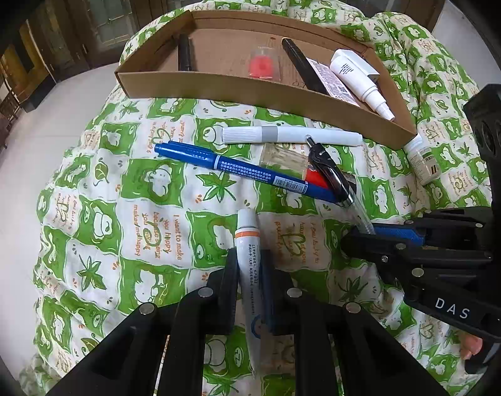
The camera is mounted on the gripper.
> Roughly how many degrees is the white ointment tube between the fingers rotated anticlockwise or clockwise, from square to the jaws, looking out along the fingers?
anticlockwise by 5°
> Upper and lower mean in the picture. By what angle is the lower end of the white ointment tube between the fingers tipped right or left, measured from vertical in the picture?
right by 4°
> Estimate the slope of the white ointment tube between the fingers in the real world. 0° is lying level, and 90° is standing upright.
3°
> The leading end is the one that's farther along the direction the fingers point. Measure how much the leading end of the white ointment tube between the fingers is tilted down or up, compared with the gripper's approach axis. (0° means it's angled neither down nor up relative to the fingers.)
up by 59°
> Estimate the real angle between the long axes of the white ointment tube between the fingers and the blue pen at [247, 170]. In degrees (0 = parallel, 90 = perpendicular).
71°
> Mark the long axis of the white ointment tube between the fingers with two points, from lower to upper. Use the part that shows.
[257, 373] and [244, 208]
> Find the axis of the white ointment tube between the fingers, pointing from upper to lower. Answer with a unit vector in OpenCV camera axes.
[0.08, 0.95, -0.30]
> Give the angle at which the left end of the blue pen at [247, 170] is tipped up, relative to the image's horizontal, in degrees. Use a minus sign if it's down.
17
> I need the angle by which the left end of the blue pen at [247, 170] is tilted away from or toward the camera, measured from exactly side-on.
0°
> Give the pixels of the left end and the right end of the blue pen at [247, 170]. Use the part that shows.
[155, 145] and [338, 200]
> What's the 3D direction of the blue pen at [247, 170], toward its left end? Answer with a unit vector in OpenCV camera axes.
[-0.96, -0.28, -0.06]
